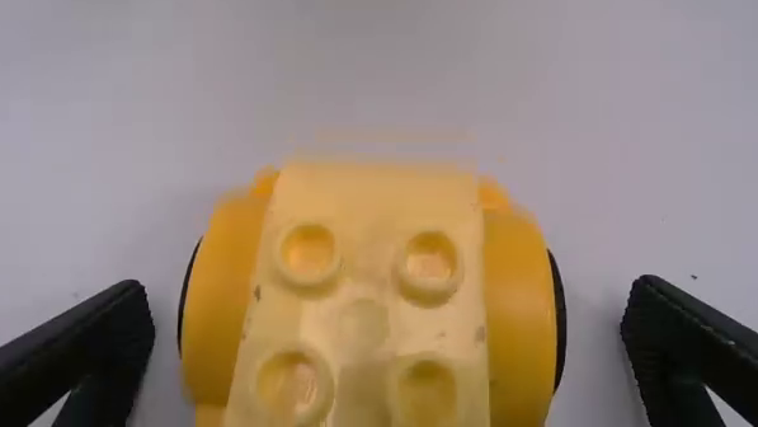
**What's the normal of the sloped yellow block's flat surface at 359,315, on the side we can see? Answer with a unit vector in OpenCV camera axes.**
(0.00, -0.41, -0.91)

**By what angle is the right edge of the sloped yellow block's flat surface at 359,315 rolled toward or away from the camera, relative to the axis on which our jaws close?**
away by 1 degree

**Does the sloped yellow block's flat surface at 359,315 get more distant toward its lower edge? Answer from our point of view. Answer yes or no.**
no

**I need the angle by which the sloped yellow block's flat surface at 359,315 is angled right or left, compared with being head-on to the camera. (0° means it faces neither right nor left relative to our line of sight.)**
left by 2 degrees

